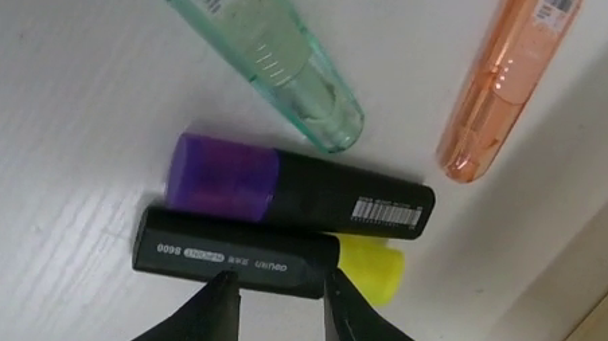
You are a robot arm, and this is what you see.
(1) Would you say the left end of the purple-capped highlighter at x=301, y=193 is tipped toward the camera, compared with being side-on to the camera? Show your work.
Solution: Ends: left x=170, y=169; right x=431, y=218
Axis, right to left (right, down, forward): x=-0.88, y=-0.19, z=-0.44
Result: yes
